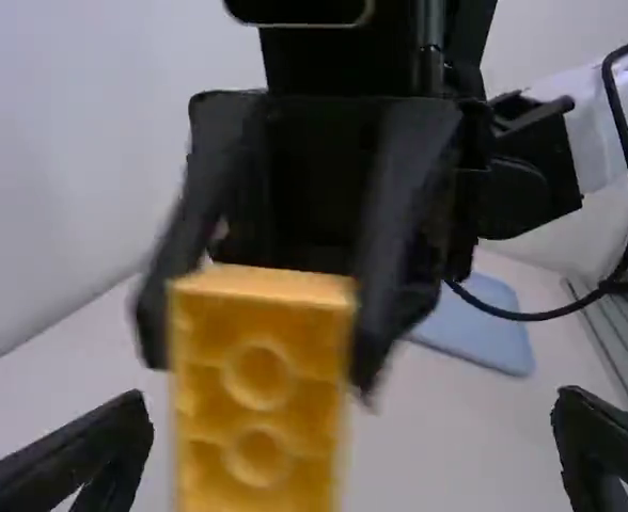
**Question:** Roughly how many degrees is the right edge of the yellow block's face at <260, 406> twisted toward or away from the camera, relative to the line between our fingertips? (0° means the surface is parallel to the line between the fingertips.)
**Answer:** 2° toward

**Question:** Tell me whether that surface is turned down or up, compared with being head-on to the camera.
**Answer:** down

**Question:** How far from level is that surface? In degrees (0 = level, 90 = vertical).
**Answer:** 69°

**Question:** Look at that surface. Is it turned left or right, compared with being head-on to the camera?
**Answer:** left

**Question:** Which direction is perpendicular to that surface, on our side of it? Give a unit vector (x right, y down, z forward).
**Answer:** (-0.13, 0.10, -0.99)

